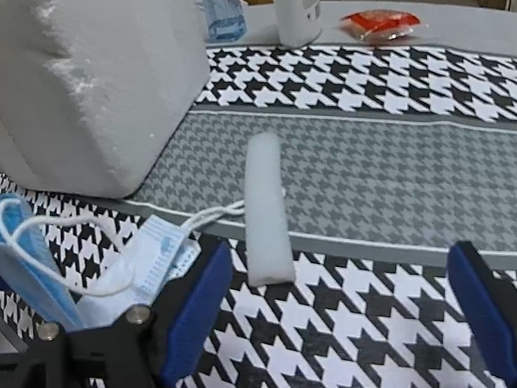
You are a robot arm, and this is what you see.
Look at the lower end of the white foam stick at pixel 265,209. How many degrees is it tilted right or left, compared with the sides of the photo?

4° right.

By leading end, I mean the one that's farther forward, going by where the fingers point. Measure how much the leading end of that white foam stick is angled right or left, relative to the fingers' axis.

13° left.

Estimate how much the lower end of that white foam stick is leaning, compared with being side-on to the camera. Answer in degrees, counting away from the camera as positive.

-38

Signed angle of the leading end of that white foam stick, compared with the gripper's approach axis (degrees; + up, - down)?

31

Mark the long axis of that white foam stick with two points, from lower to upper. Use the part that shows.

272,285 and 260,132

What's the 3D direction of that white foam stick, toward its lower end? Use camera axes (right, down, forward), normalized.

[0.04, 0.78, -0.62]

